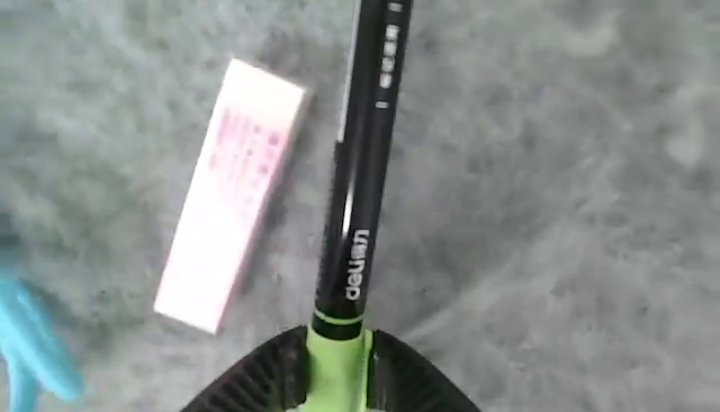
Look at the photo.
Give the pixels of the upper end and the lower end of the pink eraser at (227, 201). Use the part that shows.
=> (270, 73) and (185, 326)
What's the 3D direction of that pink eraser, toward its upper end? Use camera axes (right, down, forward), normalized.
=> [0.39, -0.89, -0.25]
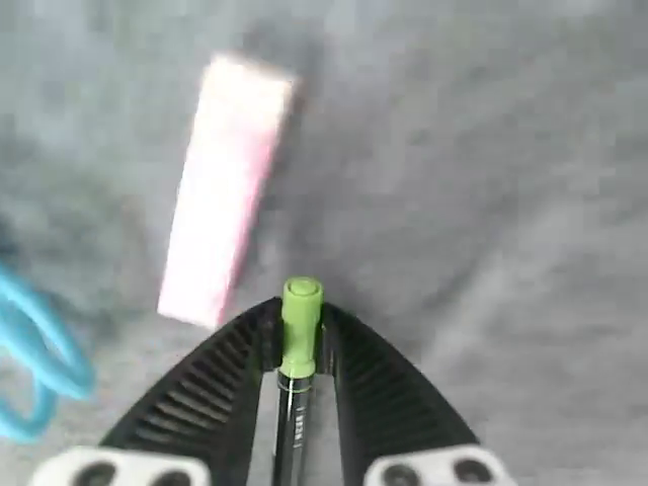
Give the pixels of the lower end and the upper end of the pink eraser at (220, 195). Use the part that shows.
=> (187, 324) and (253, 62)
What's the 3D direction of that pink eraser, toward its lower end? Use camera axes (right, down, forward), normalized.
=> [-0.32, 0.84, 0.43]
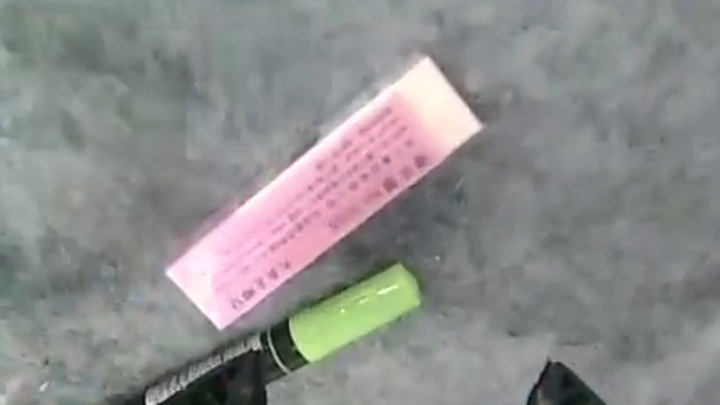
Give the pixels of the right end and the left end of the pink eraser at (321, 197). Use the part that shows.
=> (456, 90) and (189, 302)
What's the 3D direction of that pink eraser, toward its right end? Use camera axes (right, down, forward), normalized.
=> [0.78, -0.60, -0.18]
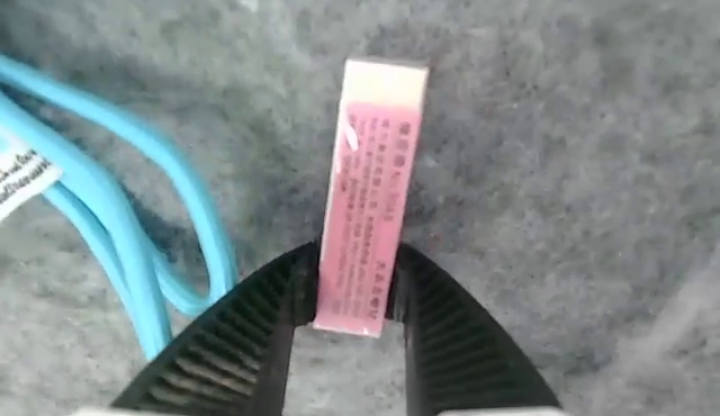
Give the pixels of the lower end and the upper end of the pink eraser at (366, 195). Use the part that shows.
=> (346, 333) and (386, 60)
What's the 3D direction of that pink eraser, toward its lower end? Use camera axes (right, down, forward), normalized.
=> [-0.13, 0.92, 0.38]
